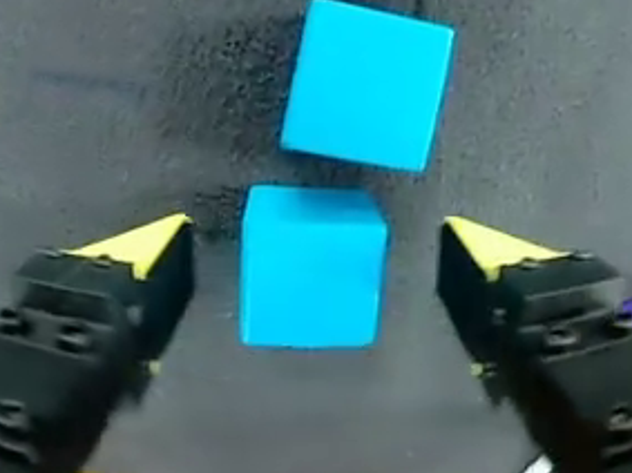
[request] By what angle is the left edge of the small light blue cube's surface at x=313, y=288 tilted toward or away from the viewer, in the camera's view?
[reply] 3 degrees toward
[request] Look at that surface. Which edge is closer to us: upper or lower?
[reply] Upper
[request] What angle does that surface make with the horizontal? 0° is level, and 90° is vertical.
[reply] 1 degree
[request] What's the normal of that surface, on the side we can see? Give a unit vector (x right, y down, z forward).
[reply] [0.05, 0.35, -0.94]
